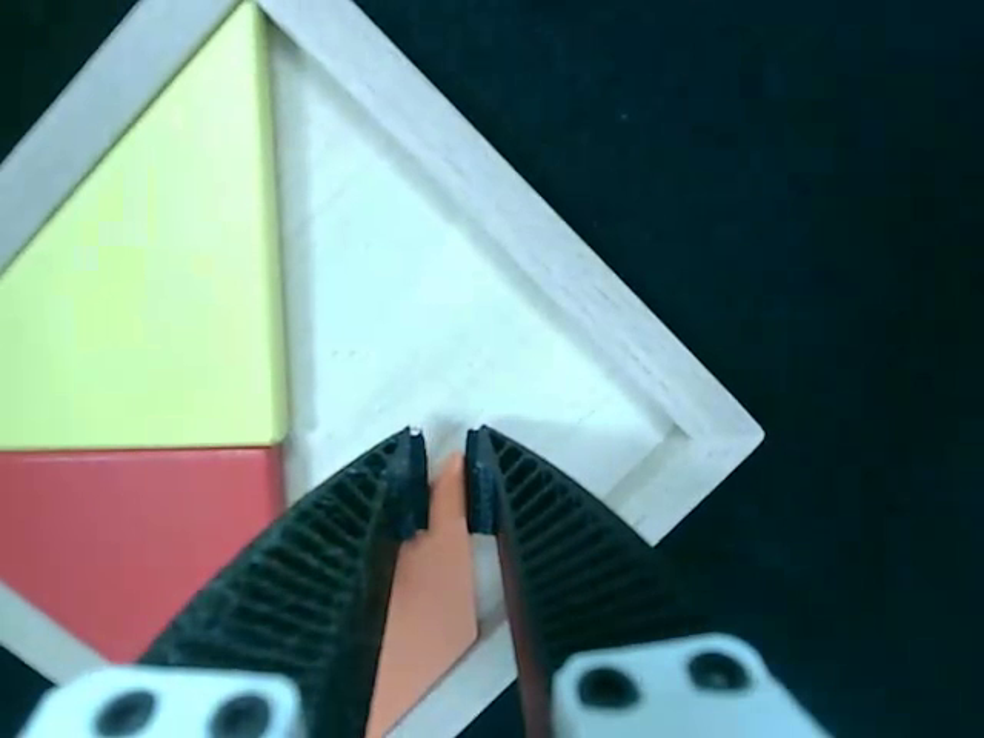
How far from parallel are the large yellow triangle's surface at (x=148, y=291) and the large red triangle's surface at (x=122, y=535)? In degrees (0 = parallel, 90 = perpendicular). 1 degree
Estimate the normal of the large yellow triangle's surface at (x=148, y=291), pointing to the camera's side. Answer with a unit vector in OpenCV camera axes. x=0.06, y=0.22, z=-0.97
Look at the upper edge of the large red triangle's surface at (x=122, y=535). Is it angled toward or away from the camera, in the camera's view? toward
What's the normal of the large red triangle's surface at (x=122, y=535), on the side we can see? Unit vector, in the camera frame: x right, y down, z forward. x=0.07, y=0.23, z=-0.97
